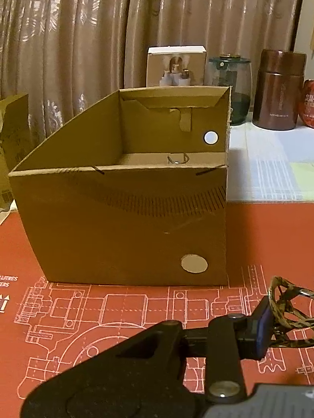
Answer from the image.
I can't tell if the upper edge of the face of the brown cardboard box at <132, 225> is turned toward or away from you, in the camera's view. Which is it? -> toward
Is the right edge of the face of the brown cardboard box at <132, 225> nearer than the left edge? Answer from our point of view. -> yes
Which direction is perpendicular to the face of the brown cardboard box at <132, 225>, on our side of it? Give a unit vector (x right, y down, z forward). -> (-0.18, 0.54, -0.82)
